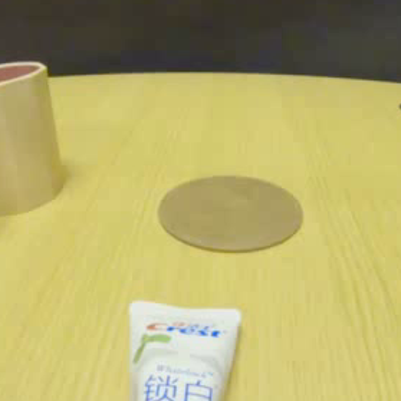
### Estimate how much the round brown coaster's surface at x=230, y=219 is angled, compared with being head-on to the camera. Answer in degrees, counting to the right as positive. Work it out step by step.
Normal (right, down, forward): [0.00, -0.84, -0.54]
Result: 4

